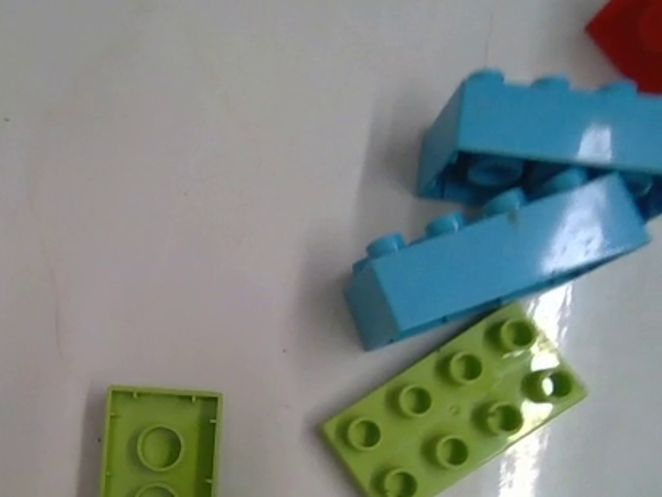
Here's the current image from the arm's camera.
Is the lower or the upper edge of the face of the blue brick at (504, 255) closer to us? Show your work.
Normal (right, down, forward): (0.19, -0.29, -0.94)
Result: lower
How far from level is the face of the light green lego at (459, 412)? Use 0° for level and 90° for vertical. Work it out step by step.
Normal (right, down, forward): (0.17, -0.32, -0.93)
Up: (0.17, -0.31, -0.93)
Result: 1°
